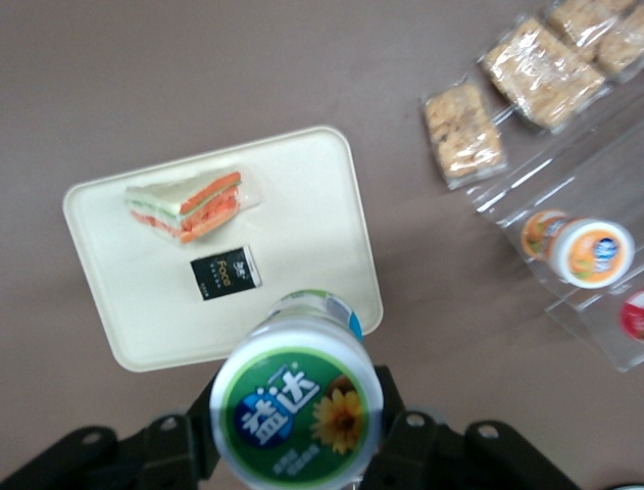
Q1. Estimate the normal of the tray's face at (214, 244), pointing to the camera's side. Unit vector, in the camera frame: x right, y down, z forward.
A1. [-0.11, 0.20, -0.97]

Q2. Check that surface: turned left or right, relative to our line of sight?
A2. Left

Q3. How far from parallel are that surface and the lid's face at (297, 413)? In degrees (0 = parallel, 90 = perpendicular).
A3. 13°

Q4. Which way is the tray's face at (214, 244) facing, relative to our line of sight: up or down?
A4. Down

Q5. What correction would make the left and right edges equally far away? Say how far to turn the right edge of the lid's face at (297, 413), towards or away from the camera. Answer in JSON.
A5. {"turn": "away", "degrees": 5}

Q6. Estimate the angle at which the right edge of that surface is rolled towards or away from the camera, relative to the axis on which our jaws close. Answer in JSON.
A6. {"direction": "none", "degrees": 0}

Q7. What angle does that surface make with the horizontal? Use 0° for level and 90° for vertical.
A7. 13°

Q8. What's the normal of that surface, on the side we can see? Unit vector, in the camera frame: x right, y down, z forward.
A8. [-0.03, 0.00, -1.00]

